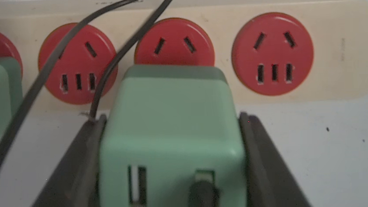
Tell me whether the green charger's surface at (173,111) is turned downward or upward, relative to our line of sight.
Upward.
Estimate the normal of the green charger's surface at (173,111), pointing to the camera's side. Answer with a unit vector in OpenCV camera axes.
x=0.05, y=-0.86, z=-0.51
